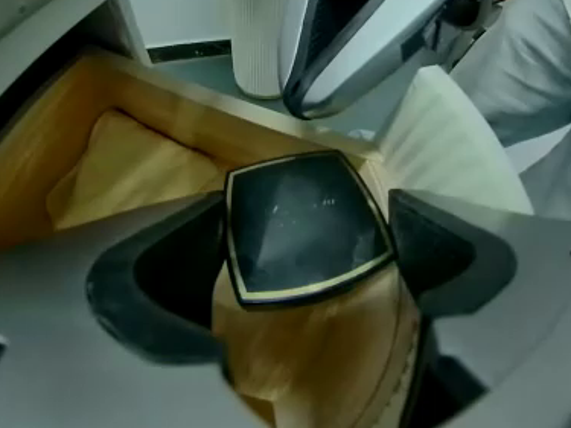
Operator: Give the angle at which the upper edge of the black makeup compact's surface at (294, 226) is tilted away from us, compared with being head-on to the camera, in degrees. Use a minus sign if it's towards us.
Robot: 20
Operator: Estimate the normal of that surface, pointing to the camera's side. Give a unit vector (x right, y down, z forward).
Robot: (-0.11, -0.38, -0.92)
